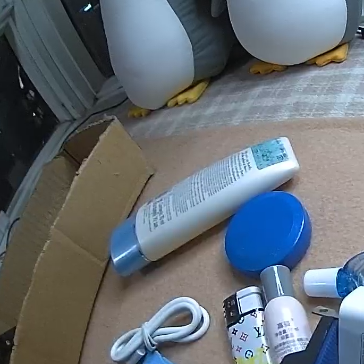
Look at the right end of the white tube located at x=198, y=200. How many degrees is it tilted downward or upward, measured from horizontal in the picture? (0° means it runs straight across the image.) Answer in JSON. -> {"direction": "up", "degrees": 31}
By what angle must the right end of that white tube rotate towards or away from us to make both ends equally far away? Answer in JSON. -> {"turn": "away", "degrees": 18}
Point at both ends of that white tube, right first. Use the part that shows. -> x=293, y=149 and x=110, y=260
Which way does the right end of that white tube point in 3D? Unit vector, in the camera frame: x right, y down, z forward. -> [0.83, -0.47, -0.29]
